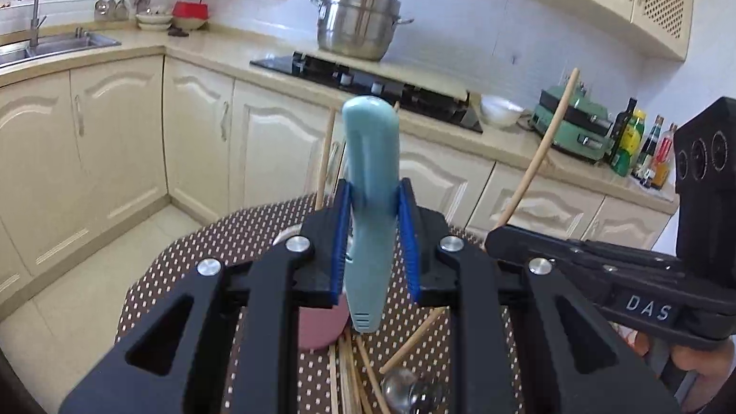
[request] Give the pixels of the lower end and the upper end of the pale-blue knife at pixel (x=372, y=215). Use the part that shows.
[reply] (x=366, y=333) and (x=377, y=96)
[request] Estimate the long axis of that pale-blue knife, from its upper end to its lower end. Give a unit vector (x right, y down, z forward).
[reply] (-0.03, 0.81, 0.58)
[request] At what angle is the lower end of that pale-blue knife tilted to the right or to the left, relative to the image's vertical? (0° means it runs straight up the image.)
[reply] 3° left
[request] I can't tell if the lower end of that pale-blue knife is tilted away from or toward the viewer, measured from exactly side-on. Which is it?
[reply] away
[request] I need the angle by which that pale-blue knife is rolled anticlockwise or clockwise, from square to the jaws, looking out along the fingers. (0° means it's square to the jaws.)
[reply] 1° clockwise
